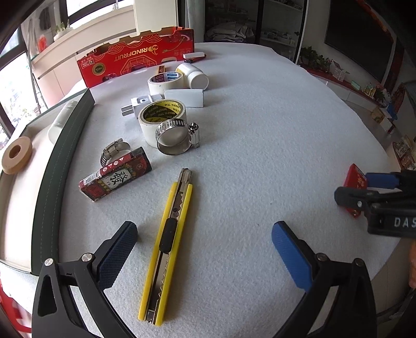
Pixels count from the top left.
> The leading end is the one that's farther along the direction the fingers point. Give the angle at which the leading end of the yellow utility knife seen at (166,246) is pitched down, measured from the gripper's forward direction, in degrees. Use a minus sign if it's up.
-41
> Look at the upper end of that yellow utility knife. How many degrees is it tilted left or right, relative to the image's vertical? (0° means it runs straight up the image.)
14 degrees right.
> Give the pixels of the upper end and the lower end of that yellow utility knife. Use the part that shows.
(187,168) and (149,323)
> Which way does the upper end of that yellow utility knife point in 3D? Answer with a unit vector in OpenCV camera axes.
x=0.16, y=-0.79, z=0.59
